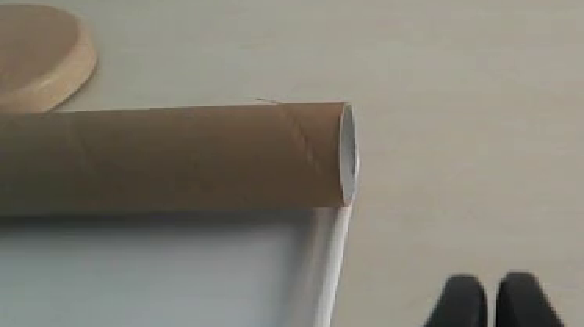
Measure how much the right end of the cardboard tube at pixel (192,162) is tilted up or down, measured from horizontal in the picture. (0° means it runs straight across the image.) up by 1°
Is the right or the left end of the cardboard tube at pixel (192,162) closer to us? right
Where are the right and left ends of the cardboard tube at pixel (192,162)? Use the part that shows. (356,157) and (0,166)
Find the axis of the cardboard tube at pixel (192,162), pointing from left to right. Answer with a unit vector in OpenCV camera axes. x=0.97, y=-0.02, z=-0.23
